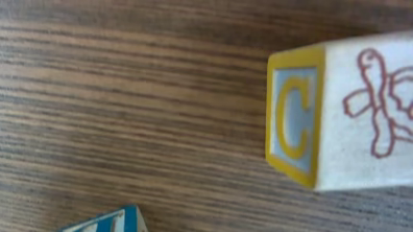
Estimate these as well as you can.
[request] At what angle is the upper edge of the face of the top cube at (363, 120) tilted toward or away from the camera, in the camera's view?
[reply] toward by 8 degrees
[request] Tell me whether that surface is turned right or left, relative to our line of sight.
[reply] right
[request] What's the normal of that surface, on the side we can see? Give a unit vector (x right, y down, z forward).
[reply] [0.21, 0.08, -0.97]
